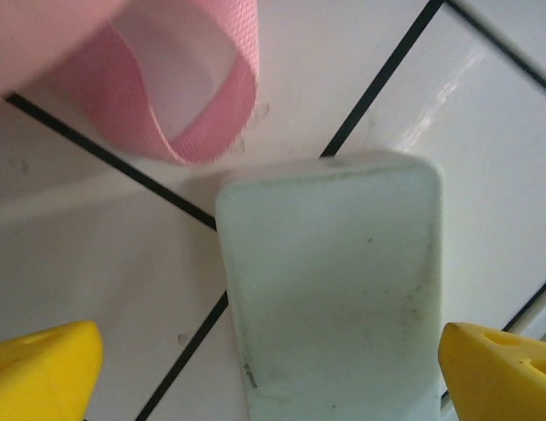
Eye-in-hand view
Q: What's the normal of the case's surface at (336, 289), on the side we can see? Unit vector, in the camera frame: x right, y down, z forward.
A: (0.07, 0.25, -0.97)
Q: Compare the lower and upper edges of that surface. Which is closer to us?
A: upper
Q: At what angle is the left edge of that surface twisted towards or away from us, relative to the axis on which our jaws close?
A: 3° towards
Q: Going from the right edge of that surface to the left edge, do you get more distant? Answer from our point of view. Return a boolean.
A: false
